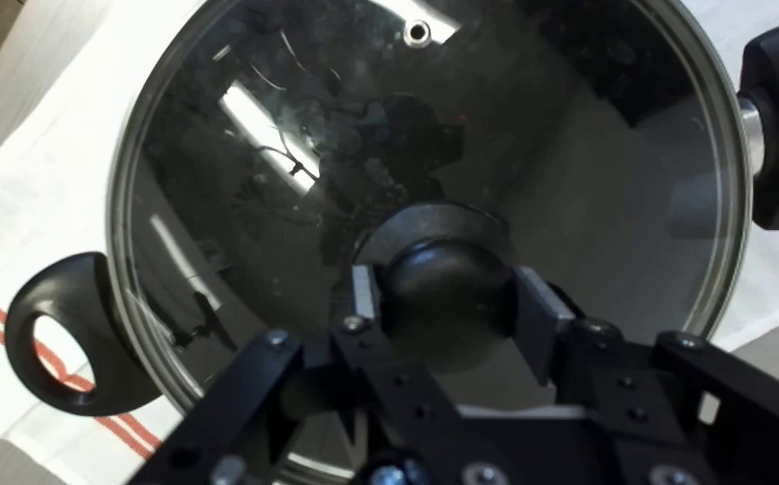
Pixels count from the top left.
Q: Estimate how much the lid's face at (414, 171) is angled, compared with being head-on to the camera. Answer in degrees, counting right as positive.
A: 7
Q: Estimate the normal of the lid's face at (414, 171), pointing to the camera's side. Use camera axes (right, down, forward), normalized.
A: x=0.07, y=0.21, z=-0.98
